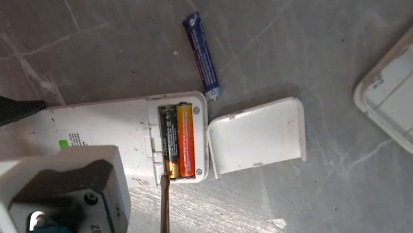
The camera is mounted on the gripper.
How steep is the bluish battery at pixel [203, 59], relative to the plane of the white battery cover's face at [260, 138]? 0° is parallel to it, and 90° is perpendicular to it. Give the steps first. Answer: Ends: upper [190, 14]; lower [215, 99]
Axis, lower to upper (right, down, forward): [-0.35, -0.93, -0.07]
Other normal: [-0.09, 0.15, -0.98]
Result: 2 degrees
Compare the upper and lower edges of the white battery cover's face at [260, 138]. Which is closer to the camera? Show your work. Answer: Normal (right, down, forward): [-0.09, 0.15, -0.98]
Result: The upper edge
